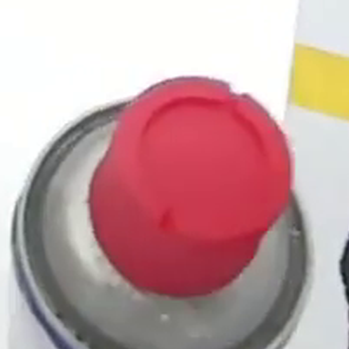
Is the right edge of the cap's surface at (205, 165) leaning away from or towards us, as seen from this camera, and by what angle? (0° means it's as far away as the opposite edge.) away by 7°
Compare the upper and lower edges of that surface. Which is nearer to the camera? lower
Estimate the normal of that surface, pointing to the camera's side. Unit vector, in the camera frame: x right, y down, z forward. (0.09, -0.25, -0.96)
